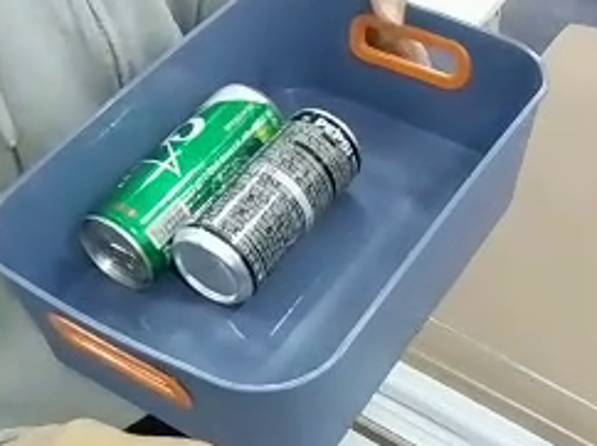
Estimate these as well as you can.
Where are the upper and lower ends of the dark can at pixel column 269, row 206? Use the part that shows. column 347, row 126 and column 192, row 286
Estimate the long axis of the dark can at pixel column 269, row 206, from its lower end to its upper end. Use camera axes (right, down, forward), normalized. x=0.57, y=-0.62, z=0.54
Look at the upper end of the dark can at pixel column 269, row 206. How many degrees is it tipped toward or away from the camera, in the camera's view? Away by 33°
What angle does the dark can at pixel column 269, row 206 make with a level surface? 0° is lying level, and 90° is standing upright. 2°
